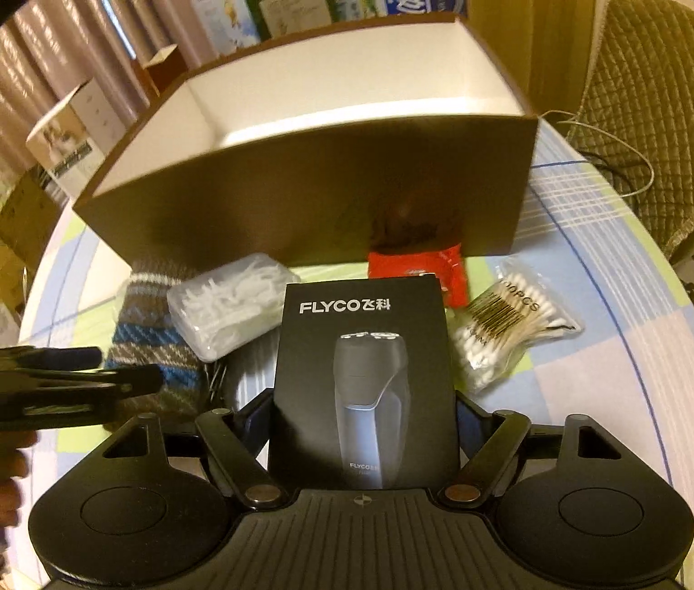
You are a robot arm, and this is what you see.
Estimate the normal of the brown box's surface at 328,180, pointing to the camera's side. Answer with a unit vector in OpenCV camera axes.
[-0.08, 0.87, -0.49]
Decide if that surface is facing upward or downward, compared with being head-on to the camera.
Down
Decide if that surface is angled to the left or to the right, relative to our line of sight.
Left
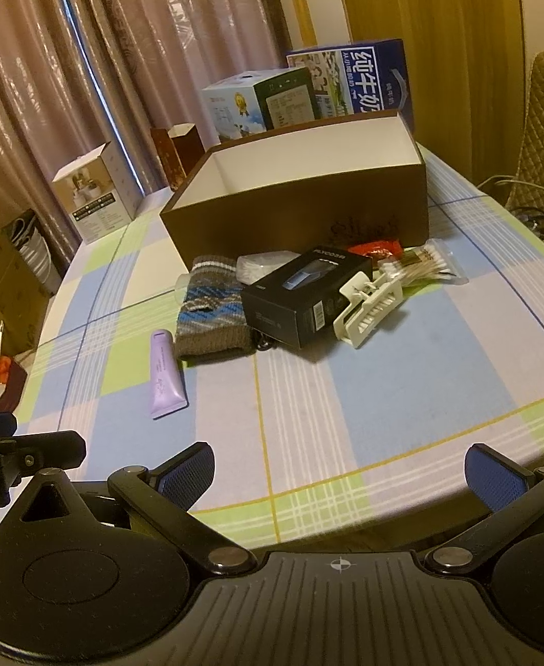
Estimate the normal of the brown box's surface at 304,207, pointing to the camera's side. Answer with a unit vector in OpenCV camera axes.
[-0.12, 0.76, -0.64]
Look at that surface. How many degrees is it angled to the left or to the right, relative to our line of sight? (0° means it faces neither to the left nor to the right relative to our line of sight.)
5° left
